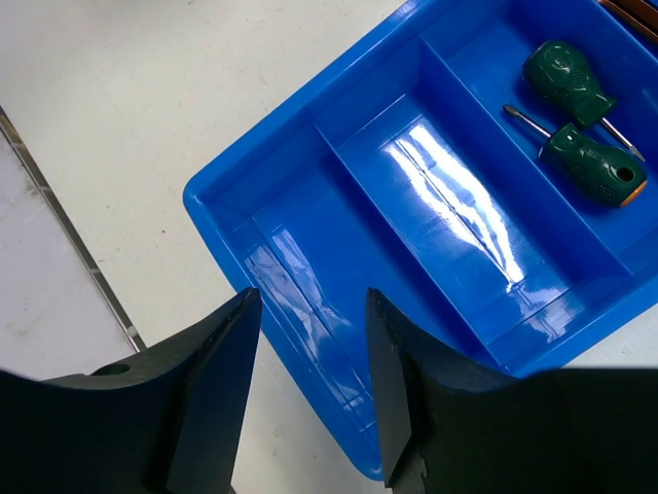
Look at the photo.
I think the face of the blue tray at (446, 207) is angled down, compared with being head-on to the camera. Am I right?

No

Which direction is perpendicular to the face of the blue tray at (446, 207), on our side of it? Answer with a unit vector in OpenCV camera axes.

x=-0.20, y=-0.09, z=-0.97

